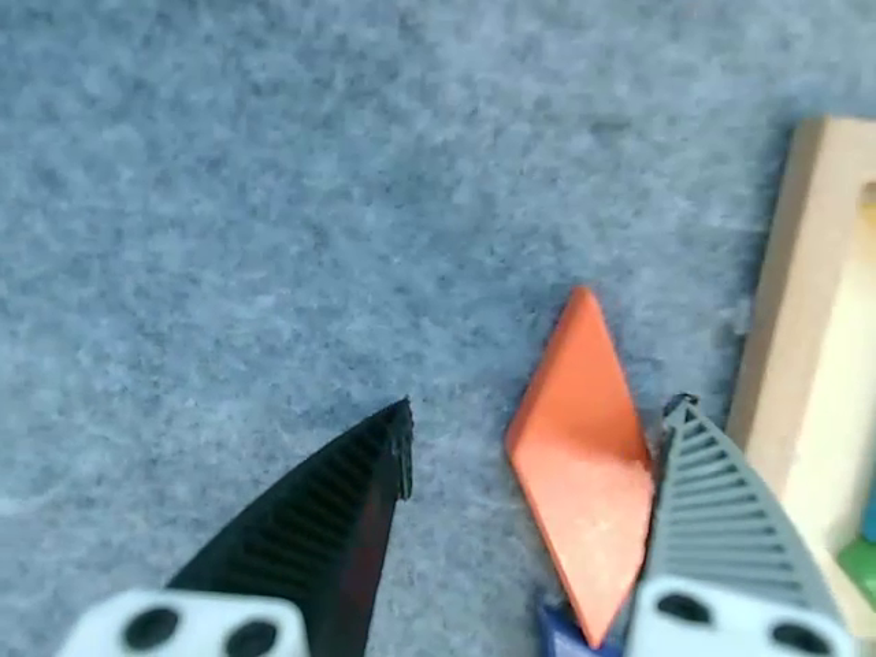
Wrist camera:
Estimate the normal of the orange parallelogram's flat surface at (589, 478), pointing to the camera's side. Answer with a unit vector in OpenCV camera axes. [0.05, 0.23, -0.97]
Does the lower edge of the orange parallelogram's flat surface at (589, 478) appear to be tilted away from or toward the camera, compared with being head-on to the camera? Away.
